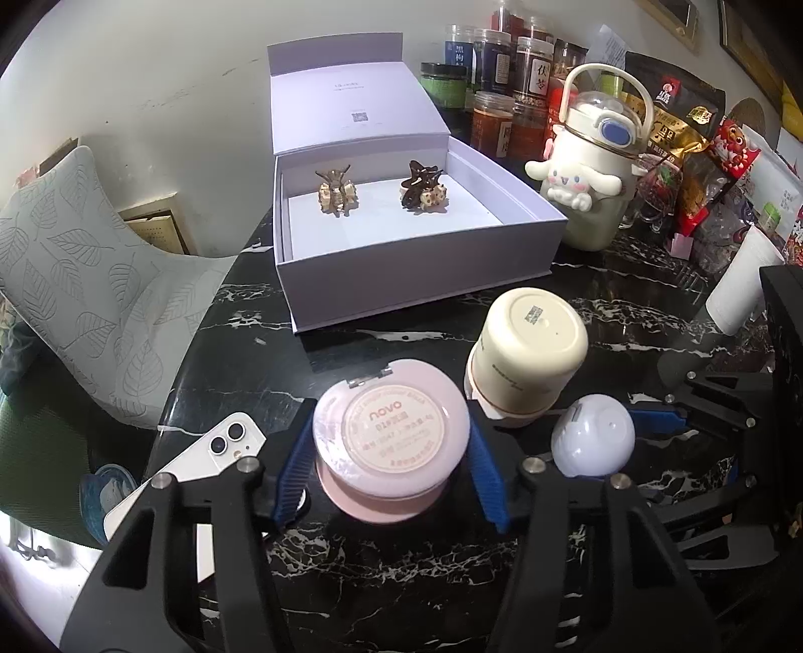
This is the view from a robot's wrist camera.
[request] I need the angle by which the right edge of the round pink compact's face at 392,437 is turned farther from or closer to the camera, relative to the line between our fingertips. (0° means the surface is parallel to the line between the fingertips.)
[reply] 1 degree farther
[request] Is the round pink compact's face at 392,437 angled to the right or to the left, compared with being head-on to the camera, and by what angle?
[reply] 2 degrees right
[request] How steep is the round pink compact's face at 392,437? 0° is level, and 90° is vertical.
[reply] 3 degrees
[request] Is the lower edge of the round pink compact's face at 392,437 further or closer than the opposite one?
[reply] Closer
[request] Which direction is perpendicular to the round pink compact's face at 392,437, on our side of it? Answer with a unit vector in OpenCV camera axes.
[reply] x=0.06, y=-0.61, z=-0.79
